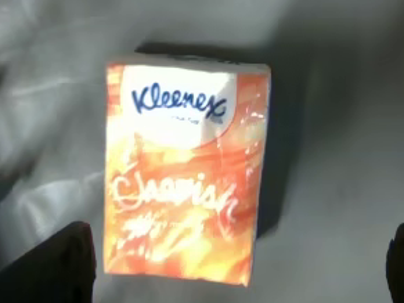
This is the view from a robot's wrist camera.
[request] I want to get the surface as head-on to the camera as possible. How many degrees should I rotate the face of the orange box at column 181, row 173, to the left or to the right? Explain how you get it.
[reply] Normal (right, down, forward): x=-0.07, y=0.29, z=-0.95
Result: Turn it 7 degrees to the right
